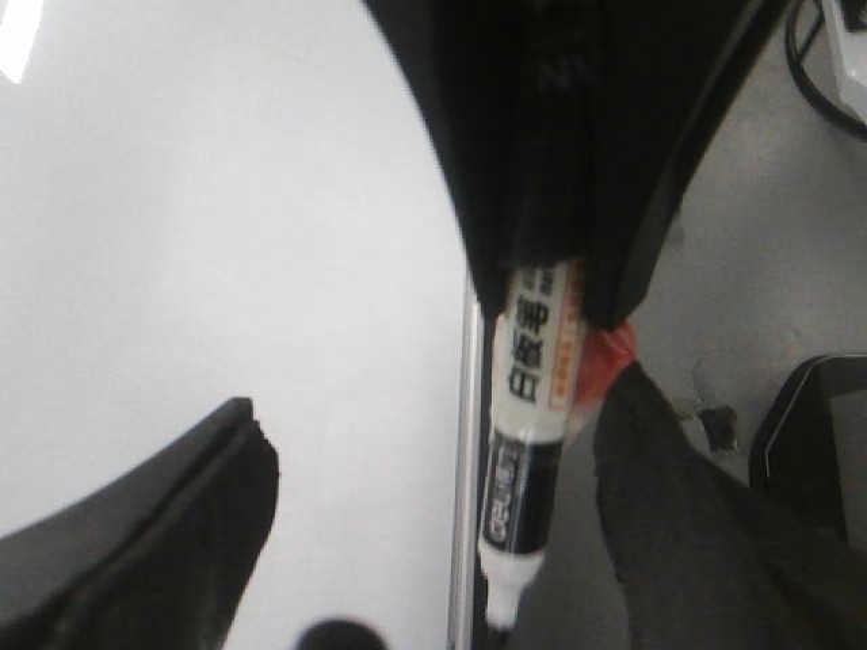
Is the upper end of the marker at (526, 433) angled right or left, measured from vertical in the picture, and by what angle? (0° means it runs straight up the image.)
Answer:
8 degrees right
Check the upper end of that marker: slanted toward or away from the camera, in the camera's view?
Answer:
Toward the camera
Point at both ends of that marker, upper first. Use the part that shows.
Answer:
(551, 257) and (499, 630)
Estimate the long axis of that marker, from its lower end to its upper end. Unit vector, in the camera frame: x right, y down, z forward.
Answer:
[0.07, -0.92, -0.39]
